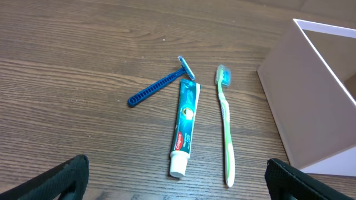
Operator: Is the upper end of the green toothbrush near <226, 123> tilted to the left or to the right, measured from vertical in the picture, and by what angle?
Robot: left by 6°
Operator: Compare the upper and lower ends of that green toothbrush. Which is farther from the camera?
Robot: upper
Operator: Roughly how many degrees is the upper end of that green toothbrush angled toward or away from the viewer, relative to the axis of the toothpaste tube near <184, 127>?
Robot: toward by 4°
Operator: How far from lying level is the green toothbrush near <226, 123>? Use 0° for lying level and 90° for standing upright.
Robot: 0°
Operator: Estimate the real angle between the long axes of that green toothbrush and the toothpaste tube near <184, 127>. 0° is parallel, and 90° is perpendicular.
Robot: 5°
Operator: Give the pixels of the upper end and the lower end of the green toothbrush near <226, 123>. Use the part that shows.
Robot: <220, 64> and <232, 187>
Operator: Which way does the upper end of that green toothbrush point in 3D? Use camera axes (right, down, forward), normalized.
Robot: [0.08, -0.78, 0.62]
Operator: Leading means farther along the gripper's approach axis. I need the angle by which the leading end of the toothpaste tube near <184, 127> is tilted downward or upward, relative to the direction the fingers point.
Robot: up by 22°
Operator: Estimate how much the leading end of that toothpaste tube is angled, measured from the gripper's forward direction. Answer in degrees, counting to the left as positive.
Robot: -8
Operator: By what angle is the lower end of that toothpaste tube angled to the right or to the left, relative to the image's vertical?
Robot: left by 8°
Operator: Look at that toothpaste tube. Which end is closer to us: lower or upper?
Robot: lower
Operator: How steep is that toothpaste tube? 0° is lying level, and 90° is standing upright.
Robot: 3°
